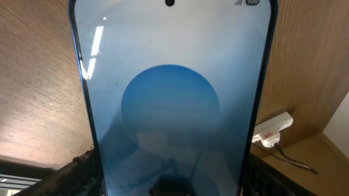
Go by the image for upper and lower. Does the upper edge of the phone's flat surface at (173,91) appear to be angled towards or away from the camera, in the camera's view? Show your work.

Normal (right, down, forward): (-0.03, 0.40, -0.91)
Result: Towards the camera.

